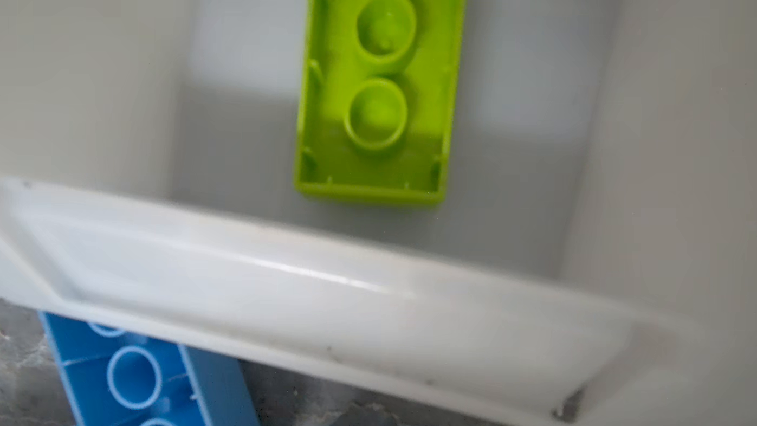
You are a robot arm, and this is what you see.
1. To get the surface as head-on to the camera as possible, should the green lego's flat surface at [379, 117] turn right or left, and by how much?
Turn it right by 8 degrees
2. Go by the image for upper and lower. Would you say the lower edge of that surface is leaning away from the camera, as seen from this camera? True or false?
False
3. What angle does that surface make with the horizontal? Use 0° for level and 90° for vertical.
3 degrees
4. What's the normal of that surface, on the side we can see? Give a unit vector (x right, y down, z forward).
(-0.12, -0.21, -0.97)
